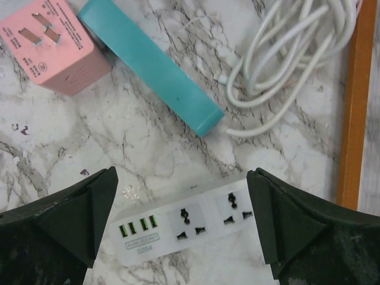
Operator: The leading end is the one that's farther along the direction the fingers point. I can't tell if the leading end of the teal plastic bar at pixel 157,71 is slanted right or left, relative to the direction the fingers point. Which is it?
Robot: Left.
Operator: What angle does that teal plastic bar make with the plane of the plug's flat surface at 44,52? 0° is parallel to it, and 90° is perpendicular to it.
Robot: 1°.
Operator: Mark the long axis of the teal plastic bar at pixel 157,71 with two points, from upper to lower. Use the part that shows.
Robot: 88,1 and 212,128
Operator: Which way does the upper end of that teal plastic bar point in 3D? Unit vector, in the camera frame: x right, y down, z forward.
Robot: (-0.70, -0.71, -0.04)
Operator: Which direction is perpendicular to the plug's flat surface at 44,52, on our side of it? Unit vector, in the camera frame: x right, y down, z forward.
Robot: (0.06, 0.03, -1.00)
